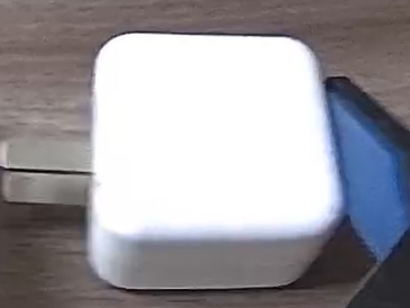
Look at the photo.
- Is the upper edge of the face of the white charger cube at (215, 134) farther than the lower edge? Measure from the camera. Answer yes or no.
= yes
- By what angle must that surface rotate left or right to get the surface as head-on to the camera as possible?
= turn it left by 8°
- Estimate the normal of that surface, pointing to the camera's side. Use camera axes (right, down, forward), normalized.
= x=0.11, y=-0.54, z=-0.84
